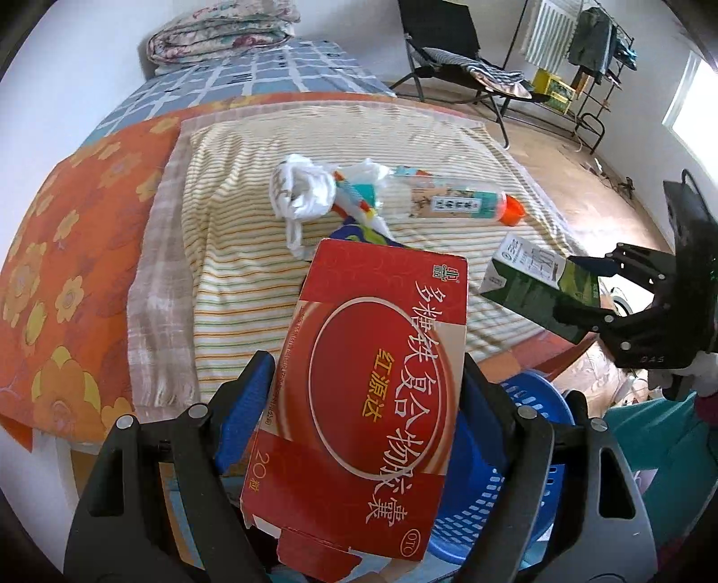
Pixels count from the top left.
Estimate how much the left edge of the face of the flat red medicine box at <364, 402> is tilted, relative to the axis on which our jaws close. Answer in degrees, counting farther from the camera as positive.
8
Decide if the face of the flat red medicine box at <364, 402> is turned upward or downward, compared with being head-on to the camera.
up
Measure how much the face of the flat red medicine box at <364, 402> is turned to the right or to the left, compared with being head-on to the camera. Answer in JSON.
{"direction": "left", "degrees": 7}
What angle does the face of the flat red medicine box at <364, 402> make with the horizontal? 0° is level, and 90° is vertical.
18°
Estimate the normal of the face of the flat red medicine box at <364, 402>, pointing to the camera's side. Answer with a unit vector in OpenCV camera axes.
x=-0.14, y=-0.52, z=-0.84
